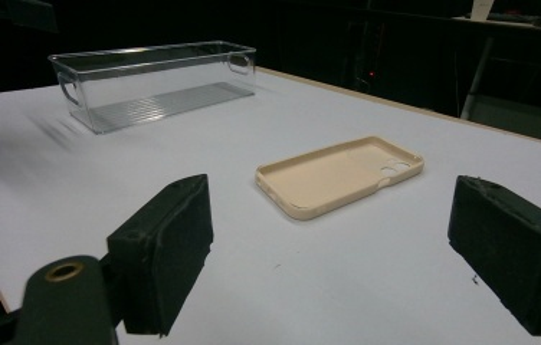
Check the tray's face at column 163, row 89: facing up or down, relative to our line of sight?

down

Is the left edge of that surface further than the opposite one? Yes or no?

no

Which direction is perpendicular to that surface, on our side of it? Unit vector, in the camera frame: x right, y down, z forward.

x=0.70, y=0.40, z=-0.60

